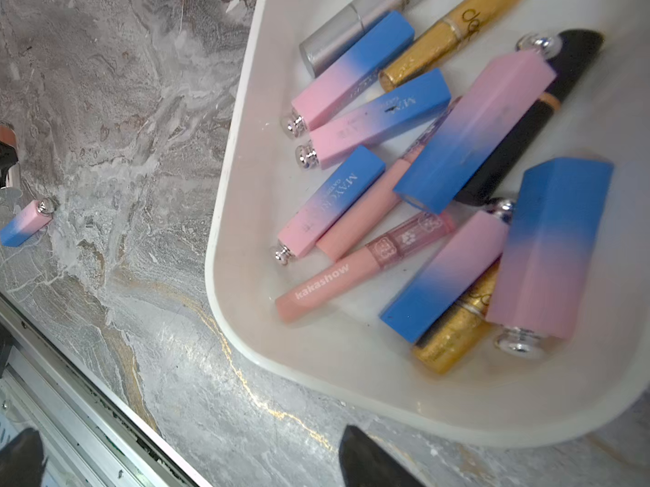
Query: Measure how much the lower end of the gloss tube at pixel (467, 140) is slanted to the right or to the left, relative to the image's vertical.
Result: Left by 38°.
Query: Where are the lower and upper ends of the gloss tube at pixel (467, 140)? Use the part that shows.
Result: (415, 207) and (537, 51)
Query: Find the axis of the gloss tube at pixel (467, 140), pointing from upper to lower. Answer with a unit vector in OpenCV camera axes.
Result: (-0.57, 0.82, 0.04)
